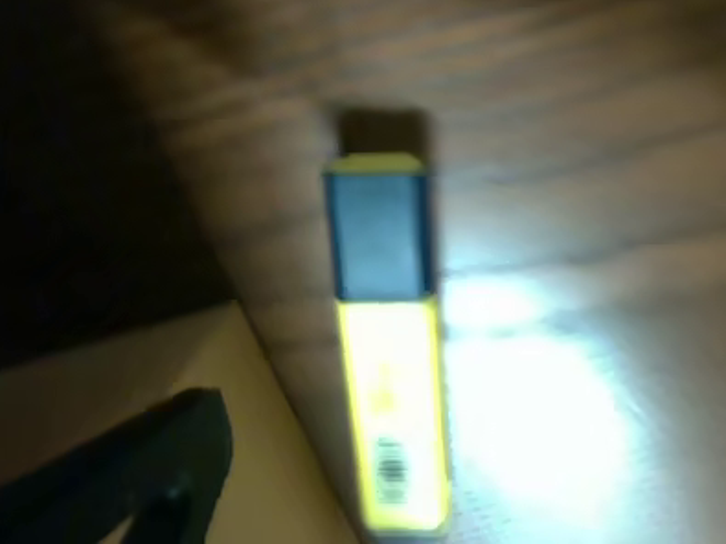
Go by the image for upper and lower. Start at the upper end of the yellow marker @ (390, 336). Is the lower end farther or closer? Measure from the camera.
farther

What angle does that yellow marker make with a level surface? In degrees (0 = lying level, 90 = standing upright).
3°

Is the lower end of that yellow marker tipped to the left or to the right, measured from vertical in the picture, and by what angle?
4° to the right

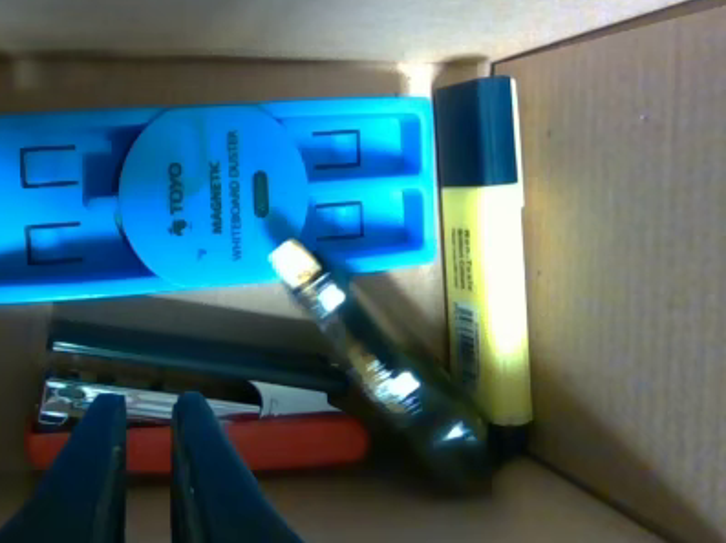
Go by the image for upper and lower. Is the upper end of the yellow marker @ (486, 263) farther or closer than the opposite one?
closer

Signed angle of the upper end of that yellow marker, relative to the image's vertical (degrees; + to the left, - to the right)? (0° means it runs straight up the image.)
4

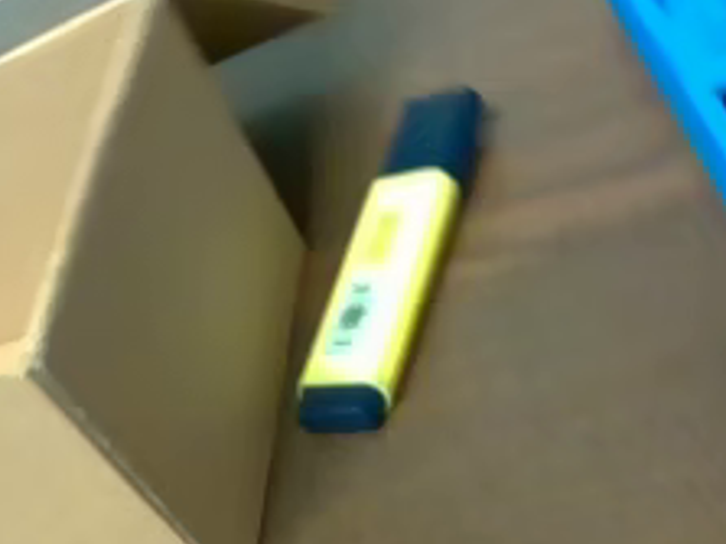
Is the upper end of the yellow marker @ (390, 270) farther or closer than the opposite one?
farther

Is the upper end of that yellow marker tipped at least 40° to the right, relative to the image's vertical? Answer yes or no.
no

